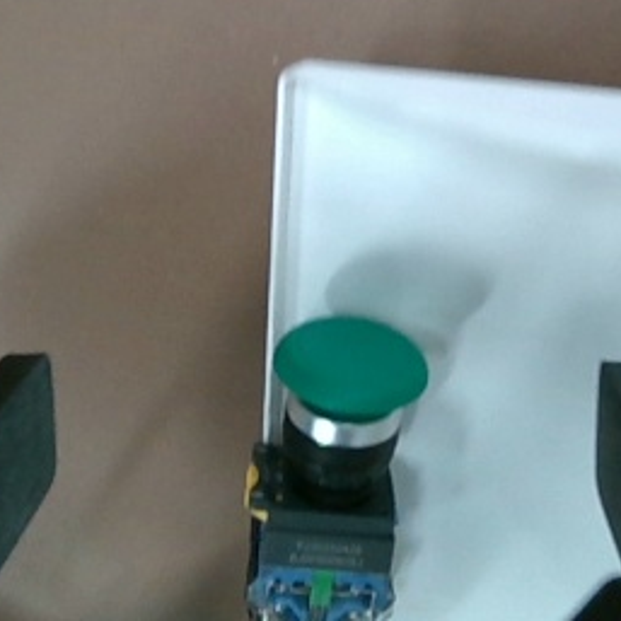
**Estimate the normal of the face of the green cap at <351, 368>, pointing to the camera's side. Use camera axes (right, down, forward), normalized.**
(0.16, -0.61, -0.78)

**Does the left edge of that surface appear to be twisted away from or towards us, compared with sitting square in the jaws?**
Towards us

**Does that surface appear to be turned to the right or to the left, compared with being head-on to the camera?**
To the right

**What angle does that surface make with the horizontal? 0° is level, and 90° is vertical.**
68 degrees

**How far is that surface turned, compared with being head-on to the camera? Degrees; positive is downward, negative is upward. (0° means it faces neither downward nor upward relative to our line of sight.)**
-35

